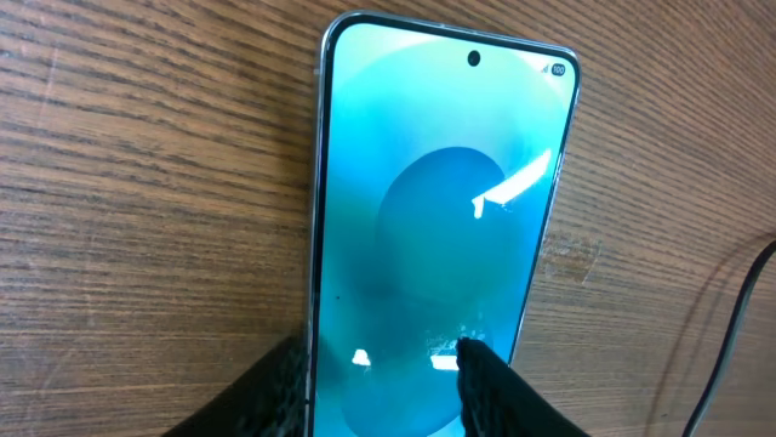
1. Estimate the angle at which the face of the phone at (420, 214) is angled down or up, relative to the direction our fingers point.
up by 6 deg
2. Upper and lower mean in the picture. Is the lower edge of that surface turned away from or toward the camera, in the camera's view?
away from the camera
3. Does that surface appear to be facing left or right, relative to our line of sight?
right
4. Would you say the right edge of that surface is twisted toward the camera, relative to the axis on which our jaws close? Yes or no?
no
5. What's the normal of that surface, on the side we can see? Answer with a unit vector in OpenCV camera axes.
x=0.37, y=0.32, z=-0.87
